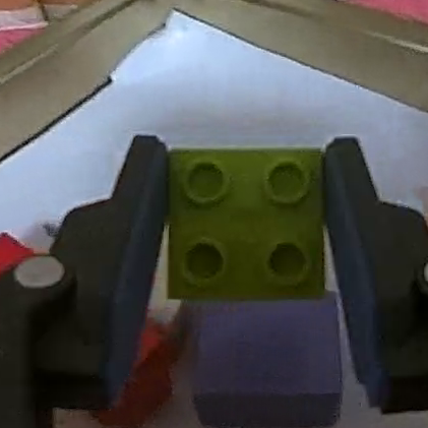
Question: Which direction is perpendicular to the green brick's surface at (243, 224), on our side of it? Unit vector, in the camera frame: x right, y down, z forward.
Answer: [-0.07, 0.21, -0.98]

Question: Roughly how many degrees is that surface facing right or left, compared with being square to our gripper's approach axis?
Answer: left by 3°

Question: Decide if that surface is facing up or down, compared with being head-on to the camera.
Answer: down

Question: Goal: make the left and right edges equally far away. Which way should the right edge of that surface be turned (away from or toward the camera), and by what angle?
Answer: turn it away from the camera by 2°

